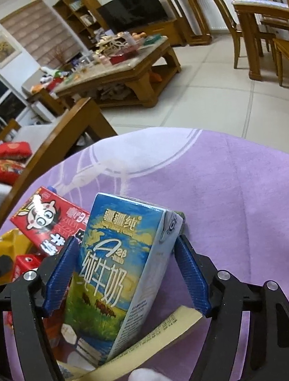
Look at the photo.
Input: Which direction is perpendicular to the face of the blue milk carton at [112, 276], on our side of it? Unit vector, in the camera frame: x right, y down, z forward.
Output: [-0.40, -0.27, -0.88]
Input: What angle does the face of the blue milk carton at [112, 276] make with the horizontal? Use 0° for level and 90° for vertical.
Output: 11°
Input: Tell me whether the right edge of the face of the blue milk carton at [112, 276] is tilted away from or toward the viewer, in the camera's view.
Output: toward
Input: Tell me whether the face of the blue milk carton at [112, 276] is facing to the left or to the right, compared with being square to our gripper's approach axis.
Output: left
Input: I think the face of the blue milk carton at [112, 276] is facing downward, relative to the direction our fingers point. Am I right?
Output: nope
